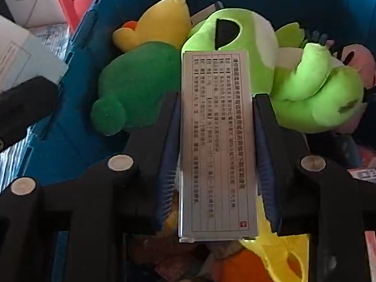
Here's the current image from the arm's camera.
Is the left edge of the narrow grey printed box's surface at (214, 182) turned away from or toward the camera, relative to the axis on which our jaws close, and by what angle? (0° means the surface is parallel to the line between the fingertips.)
4 deg away from the camera
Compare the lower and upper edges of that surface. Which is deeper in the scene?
the upper edge
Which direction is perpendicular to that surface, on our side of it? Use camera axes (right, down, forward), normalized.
x=-0.13, y=-0.29, z=-0.95
